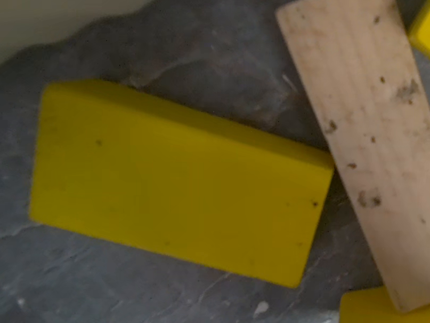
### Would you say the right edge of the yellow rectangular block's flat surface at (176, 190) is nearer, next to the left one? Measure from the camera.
Yes.

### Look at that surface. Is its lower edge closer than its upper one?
No.

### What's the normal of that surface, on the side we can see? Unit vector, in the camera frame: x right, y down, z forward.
x=-0.36, y=0.27, z=-0.89

